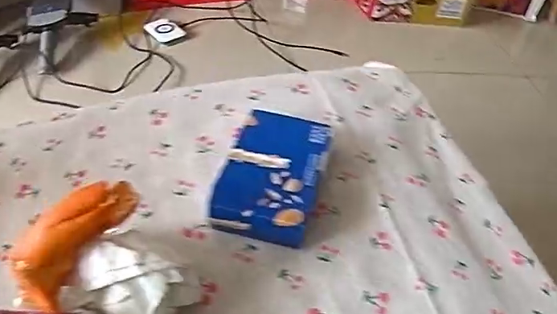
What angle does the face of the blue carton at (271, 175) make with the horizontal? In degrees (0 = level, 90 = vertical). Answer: 1°
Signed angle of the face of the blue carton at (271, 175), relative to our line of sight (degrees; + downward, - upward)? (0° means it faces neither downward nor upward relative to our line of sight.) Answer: -42
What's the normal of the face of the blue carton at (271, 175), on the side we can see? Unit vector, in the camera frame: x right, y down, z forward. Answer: (0.08, -0.70, -0.71)
